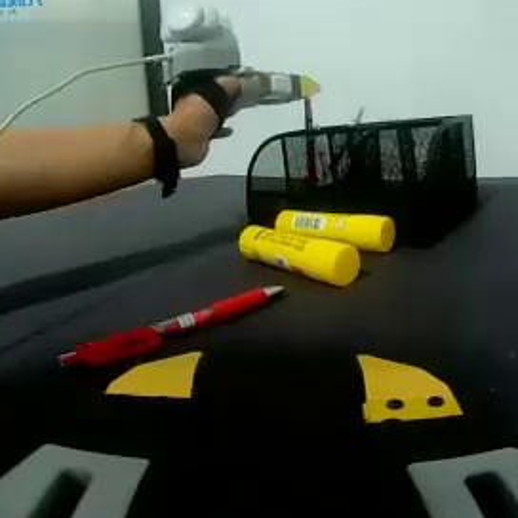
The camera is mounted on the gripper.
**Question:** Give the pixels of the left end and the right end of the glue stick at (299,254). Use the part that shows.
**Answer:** (239,238) and (359,269)

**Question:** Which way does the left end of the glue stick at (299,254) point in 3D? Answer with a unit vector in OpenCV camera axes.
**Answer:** (-0.61, -0.19, 0.77)

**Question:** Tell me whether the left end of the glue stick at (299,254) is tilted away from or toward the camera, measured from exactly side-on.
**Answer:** away from the camera

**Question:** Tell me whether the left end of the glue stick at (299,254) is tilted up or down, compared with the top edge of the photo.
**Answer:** up

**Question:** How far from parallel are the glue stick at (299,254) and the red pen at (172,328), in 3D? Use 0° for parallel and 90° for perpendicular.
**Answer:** 85°

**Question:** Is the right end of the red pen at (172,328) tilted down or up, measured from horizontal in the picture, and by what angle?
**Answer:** up by 19°

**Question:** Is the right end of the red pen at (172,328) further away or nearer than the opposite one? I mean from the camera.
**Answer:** further away

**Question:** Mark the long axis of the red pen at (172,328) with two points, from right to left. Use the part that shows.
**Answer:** (283,287) and (60,363)

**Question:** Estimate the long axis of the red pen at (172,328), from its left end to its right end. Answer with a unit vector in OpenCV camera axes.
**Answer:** (0.83, -0.29, 0.47)

